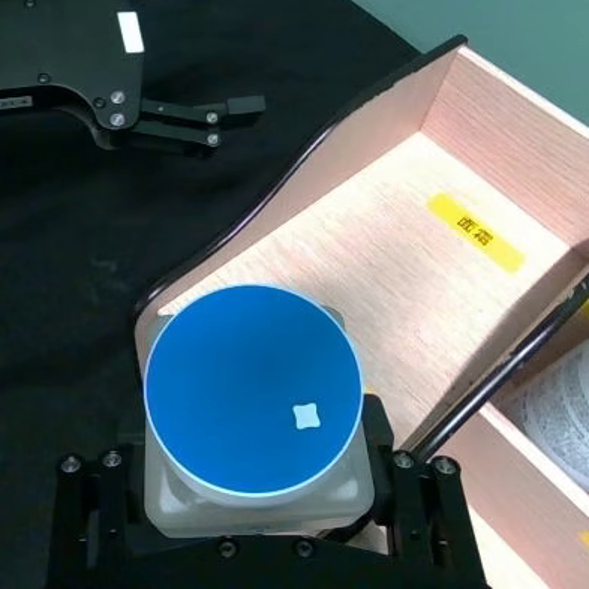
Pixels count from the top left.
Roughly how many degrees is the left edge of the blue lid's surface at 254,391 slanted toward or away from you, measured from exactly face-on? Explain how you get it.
Normal (right, down, forward): [0.08, -0.53, -0.85]
Result: toward me by 2°

